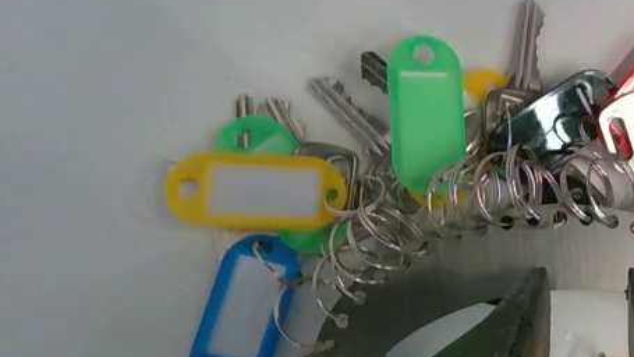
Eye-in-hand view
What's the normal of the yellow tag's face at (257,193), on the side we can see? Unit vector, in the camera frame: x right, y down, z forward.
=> [-0.26, -0.21, -0.94]
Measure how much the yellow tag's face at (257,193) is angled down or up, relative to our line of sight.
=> up by 12°
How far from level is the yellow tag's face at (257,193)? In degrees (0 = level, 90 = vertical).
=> 2°
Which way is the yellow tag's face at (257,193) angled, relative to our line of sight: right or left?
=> left
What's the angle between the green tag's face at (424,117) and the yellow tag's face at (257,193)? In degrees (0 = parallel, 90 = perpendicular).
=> 7°
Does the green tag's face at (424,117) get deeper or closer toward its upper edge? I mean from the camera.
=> deeper
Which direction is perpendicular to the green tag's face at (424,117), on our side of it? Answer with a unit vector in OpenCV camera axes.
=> [-0.18, -0.12, -0.98]
